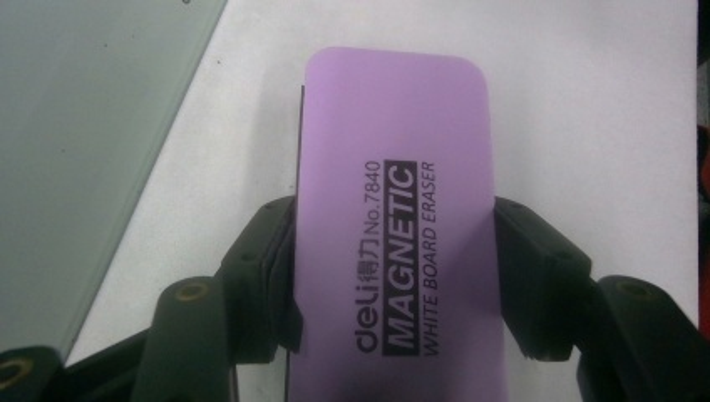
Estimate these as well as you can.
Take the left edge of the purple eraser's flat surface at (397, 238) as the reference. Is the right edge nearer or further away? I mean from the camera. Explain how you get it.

Normal (right, down, forward): (0.11, -0.20, -0.97)
Result: Further away.

